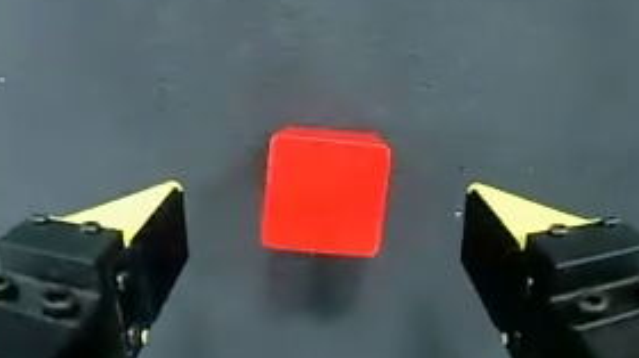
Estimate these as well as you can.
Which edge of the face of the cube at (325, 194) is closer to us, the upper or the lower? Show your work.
Normal (right, down, forward): (-0.02, 0.17, -0.99)
Result: Upper

